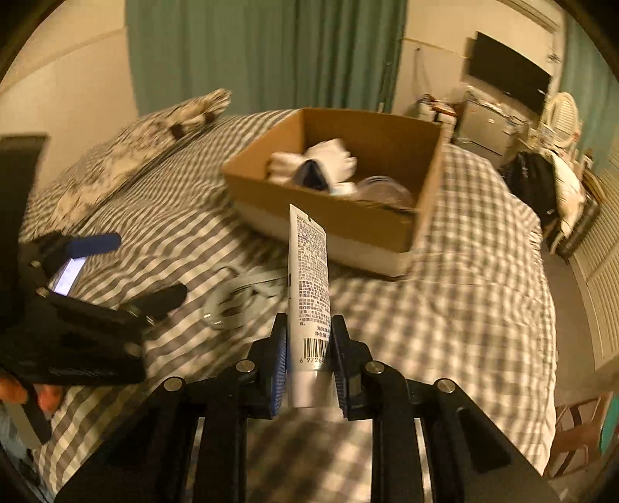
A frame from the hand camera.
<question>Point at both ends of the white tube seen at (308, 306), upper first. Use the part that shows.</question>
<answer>(306, 204) and (310, 407)</answer>
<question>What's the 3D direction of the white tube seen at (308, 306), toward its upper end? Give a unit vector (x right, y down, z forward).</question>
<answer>[-0.02, -0.76, 0.65]</answer>
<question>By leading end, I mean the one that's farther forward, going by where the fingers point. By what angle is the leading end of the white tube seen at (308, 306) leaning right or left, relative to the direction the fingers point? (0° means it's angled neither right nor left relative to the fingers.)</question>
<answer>Left by 2 deg</answer>
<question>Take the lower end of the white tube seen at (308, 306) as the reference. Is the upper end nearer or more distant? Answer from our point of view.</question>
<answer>More distant</answer>
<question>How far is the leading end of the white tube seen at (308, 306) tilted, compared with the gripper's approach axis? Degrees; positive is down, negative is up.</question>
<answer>-36</answer>
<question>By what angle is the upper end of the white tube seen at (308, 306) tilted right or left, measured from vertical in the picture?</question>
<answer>Left by 1 deg</answer>
